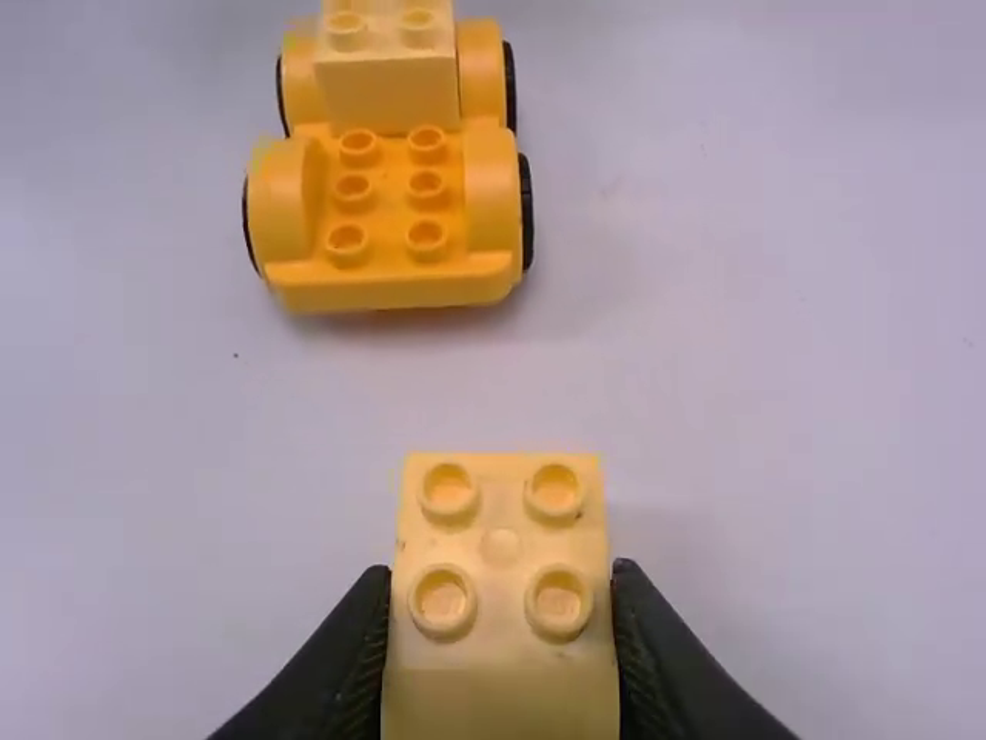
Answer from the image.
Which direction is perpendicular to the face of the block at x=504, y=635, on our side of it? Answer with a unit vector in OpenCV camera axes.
[-0.02, -0.48, -0.87]

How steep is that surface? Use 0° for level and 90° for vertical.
6 deg

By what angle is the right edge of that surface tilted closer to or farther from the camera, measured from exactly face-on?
0 deg

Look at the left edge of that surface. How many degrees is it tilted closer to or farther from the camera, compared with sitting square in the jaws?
0 deg

